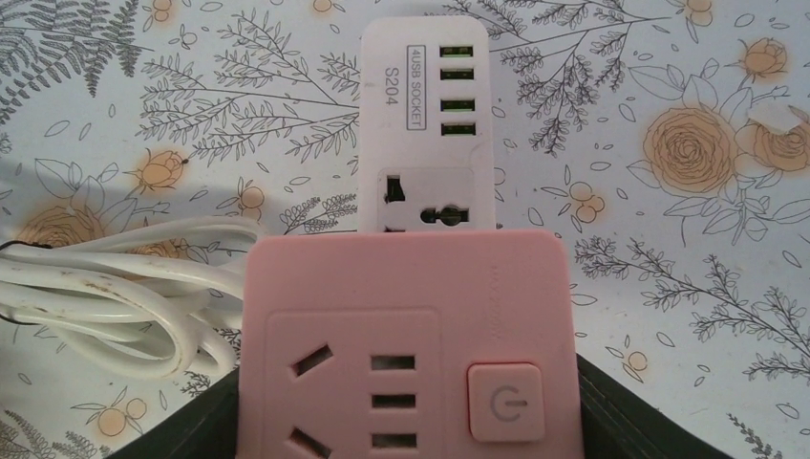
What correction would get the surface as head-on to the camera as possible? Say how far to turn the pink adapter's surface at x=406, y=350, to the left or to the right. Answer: turn it 2° to the right
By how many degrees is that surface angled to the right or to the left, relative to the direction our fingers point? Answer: 0°
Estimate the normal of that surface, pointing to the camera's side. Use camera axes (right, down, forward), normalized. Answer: x=-0.04, y=-0.15, z=-0.99
